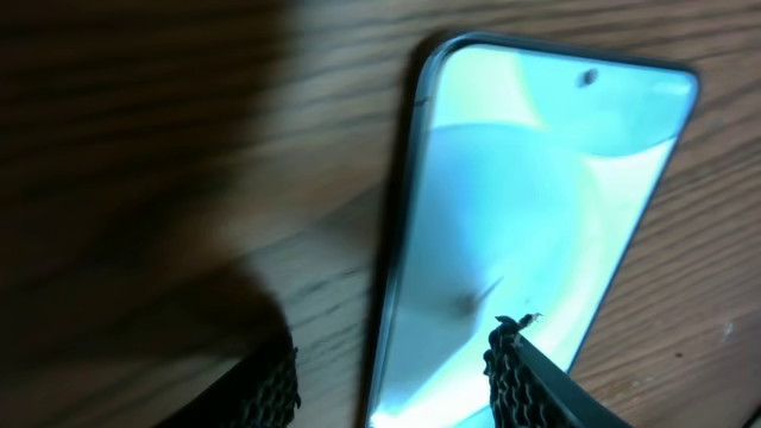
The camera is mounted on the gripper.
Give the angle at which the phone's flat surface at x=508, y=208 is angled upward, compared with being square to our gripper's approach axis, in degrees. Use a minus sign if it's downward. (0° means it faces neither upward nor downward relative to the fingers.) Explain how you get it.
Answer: Normal (right, down, forward): x=0.31, y=0.45, z=-0.84
Fingers: x=0.01, y=-0.44, z=0.90
Result: -2
